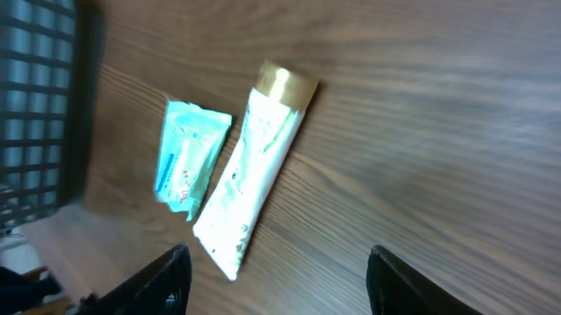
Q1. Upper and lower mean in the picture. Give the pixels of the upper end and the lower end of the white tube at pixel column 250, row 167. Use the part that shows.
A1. column 293, row 70 and column 205, row 270

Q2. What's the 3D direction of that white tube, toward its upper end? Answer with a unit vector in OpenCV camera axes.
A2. x=0.40, y=-0.82, z=-0.42

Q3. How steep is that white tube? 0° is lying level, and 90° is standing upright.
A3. 7°

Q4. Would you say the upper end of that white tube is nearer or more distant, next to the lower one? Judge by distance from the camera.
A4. nearer

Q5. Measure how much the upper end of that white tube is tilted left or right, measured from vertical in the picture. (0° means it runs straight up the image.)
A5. right by 24°

